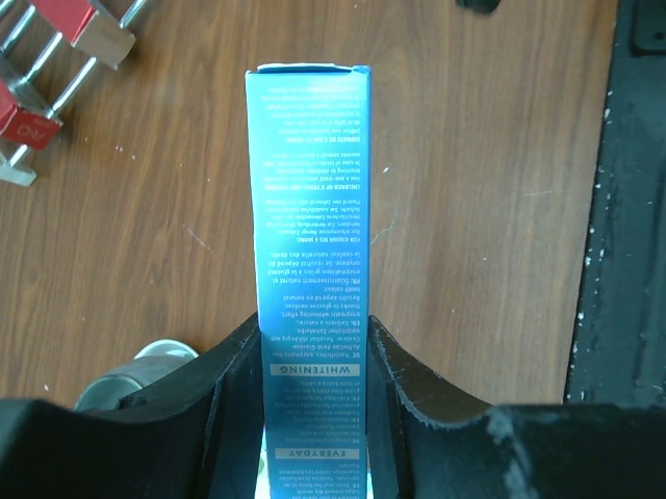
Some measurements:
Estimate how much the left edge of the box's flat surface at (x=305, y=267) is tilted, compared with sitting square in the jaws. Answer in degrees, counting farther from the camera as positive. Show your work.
Normal (right, down, forward): [-0.04, 0.22, -0.97]
Line between the fingertips: [1.00, 0.00, 0.00]
Result: 2
